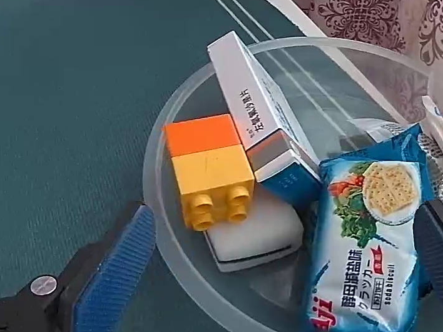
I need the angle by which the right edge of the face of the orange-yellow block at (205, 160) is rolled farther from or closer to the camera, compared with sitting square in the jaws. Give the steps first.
Normal (right, down, forward): (0.03, -0.56, -0.83)
Line between the fingertips: (0.99, 0.02, -0.15)
Result: Farther by 9 deg

